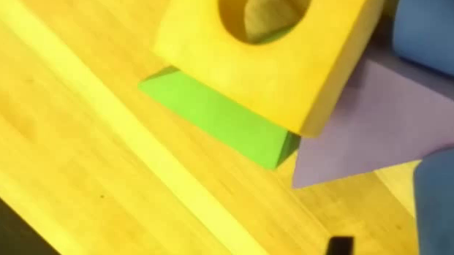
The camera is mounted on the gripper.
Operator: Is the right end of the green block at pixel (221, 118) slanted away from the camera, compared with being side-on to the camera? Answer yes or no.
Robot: No.
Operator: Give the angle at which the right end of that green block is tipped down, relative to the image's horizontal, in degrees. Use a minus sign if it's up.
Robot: 32
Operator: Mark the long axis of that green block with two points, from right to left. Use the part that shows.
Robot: (289, 160) and (147, 72)
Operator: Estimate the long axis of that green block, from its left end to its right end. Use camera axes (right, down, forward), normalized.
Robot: (0.78, 0.49, -0.38)
